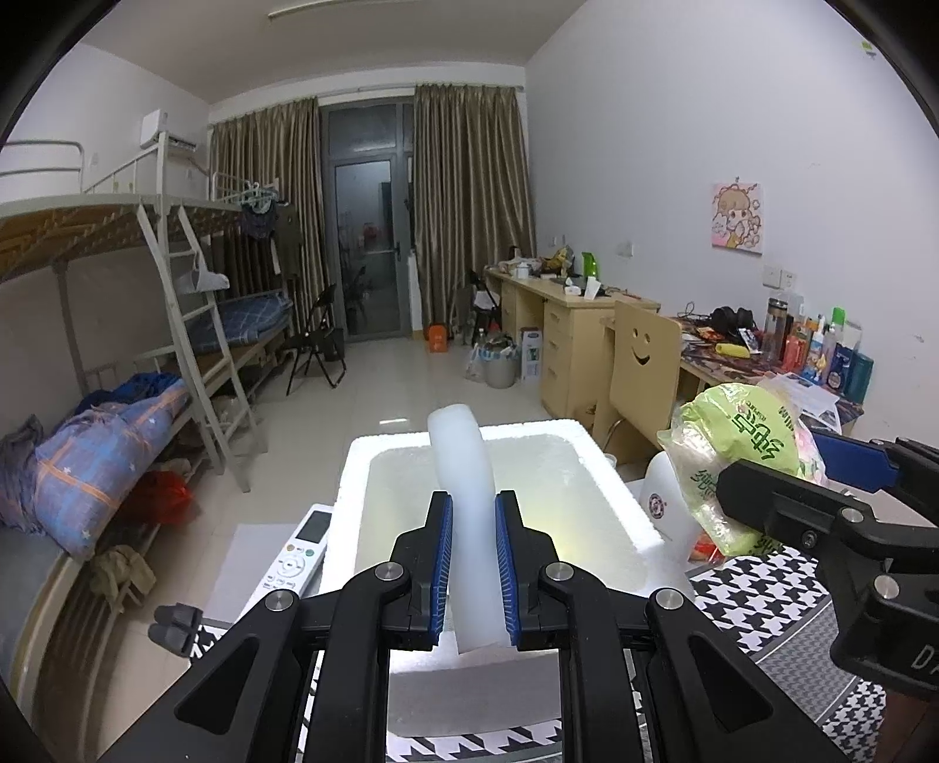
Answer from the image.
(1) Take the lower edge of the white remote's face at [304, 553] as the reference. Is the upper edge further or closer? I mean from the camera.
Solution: further
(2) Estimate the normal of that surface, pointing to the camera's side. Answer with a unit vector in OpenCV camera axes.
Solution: x=0.02, y=-0.93, z=-0.38
